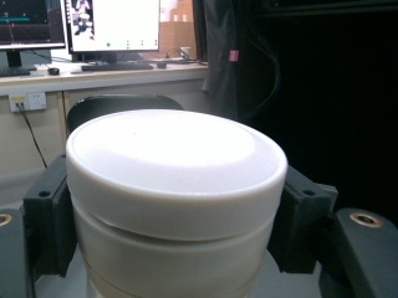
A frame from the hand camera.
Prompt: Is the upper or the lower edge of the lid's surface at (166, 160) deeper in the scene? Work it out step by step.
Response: Normal (right, down, forward): (0.13, -0.88, -0.46)
Result: the upper edge

